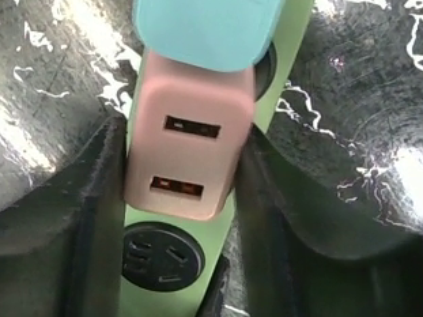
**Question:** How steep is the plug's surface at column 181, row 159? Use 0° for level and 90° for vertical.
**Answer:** 2°

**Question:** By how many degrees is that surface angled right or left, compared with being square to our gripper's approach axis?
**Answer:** left by 4°

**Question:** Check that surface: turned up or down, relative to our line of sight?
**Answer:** down

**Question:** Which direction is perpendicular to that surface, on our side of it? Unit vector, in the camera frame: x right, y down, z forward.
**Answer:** x=-0.03, y=0.65, z=-0.76

